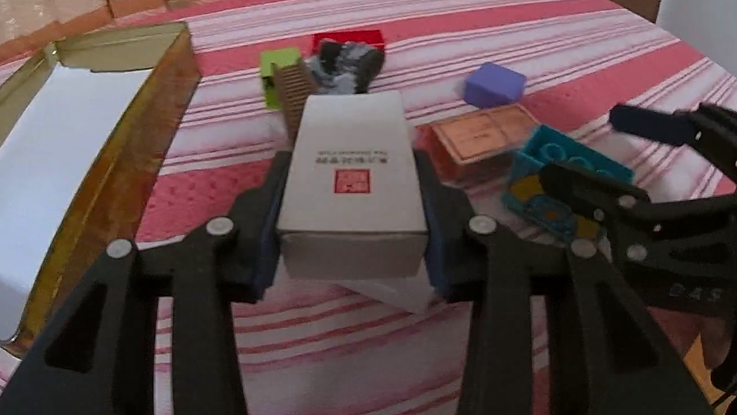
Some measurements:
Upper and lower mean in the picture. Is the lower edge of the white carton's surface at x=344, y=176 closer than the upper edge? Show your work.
Normal (right, down, forward): [0.02, -0.66, -0.75]
Result: Yes
